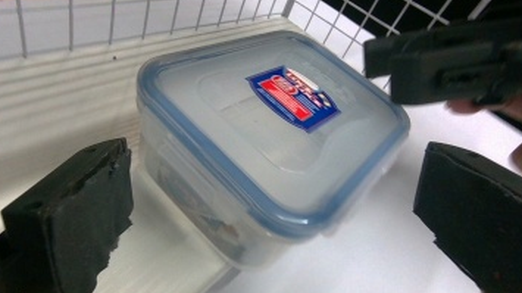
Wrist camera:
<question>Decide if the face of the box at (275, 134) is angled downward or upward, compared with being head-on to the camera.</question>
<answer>Up.</answer>
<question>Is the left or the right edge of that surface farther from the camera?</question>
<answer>Right.</answer>
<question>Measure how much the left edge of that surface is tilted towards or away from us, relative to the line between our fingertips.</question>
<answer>Towards by 17°.</answer>
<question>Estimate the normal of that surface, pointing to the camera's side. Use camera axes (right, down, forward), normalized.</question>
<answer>(0.33, -0.64, -0.70)</answer>
